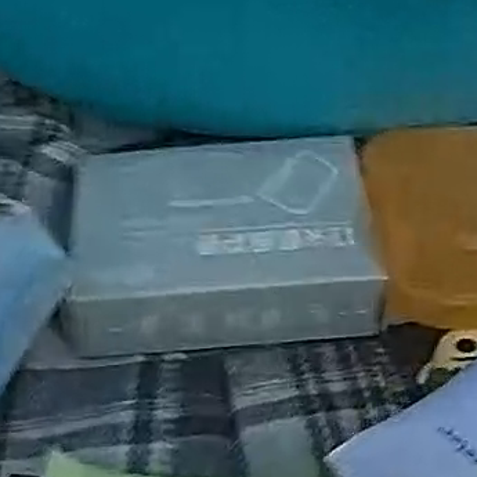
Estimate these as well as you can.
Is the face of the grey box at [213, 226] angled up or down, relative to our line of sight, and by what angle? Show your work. Normal (right, down, forward): [-0.03, -0.70, -0.71]
Result: up by 45°
